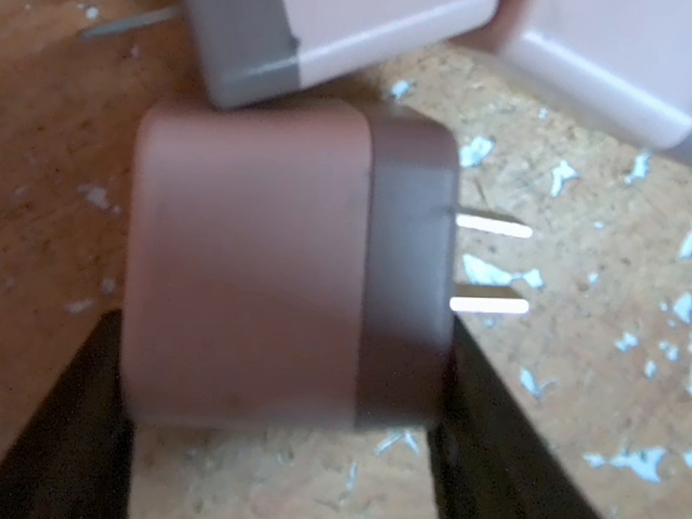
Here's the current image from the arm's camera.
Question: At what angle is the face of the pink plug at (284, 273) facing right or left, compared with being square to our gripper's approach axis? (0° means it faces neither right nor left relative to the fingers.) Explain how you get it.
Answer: Normal (right, down, forward): x=0.16, y=0.32, z=-0.93
Fingers: x=-0.10, y=-0.75, z=0.66
Result: Right by 3°

